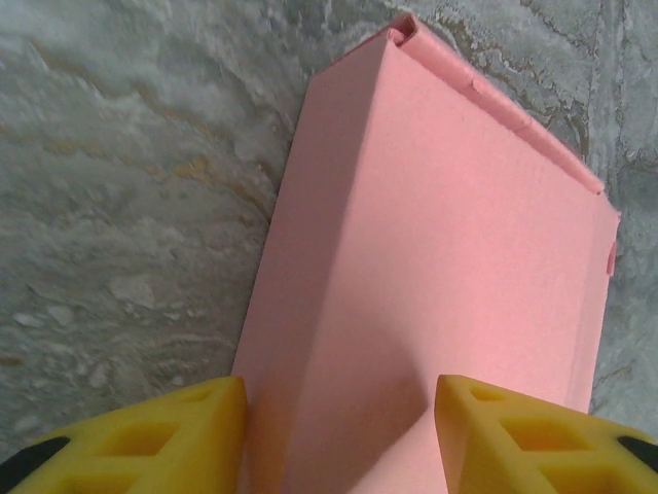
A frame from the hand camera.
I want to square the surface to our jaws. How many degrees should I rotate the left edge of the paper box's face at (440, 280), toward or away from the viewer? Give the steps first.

Normal (right, down, forward): x=0.54, y=0.04, z=-0.84
Line between the fingertips: x=1.00, y=0.00, z=-0.03
Result: Turn it 34 degrees away from the viewer

